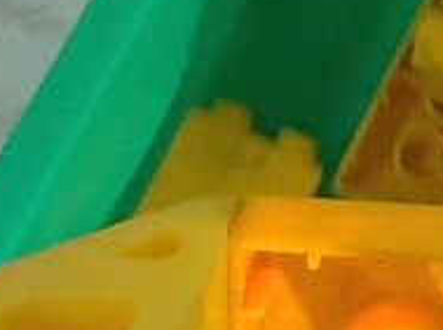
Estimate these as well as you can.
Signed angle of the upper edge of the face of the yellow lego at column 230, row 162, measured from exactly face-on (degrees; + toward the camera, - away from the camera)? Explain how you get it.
Normal (right, down, forward): [-0.09, -0.10, -0.99]
Result: -6
